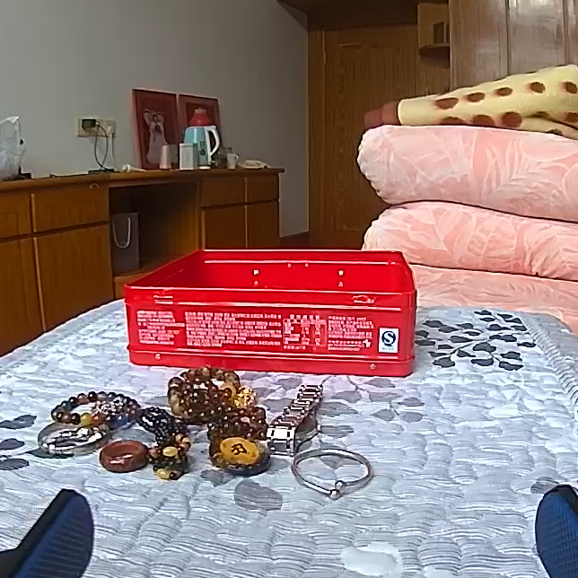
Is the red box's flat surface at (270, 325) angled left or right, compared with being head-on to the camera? left
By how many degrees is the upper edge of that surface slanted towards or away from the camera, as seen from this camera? towards by 16°
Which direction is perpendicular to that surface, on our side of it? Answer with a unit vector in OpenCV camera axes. (-0.15, 0.20, -0.97)
